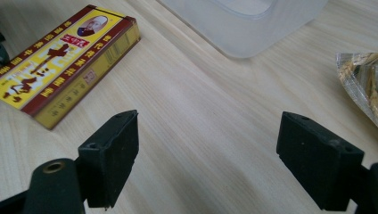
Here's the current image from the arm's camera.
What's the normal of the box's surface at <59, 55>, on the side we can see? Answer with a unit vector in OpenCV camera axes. x=-0.02, y=-0.53, z=-0.85
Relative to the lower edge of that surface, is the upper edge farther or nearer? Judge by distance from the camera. farther
